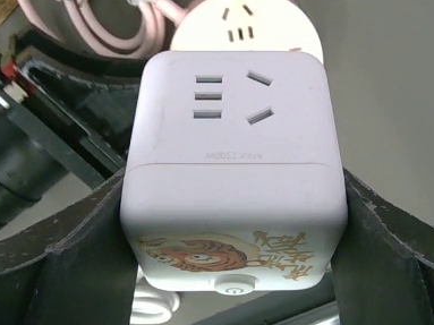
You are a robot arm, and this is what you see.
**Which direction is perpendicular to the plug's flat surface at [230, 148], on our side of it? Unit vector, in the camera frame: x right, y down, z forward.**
(-0.05, -0.52, -0.85)

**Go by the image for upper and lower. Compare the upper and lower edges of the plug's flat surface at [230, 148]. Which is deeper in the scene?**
upper

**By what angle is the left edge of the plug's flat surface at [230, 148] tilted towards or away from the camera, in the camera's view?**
2 degrees away

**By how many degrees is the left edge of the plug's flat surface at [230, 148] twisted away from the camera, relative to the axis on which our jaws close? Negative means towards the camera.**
1

